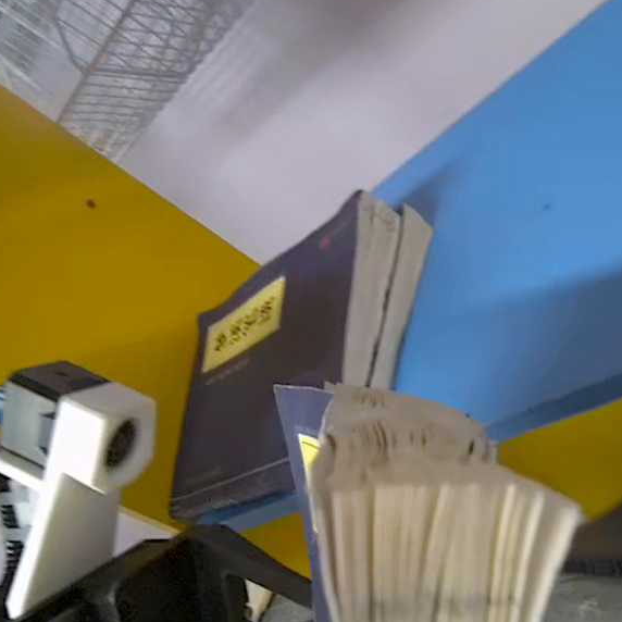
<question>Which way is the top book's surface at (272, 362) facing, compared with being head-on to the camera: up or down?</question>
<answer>Up</answer>
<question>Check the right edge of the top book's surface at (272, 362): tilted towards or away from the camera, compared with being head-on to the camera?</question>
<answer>Towards</answer>
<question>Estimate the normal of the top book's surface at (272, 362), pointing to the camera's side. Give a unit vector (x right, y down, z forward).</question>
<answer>x=-0.83, y=-0.33, z=-0.44</answer>
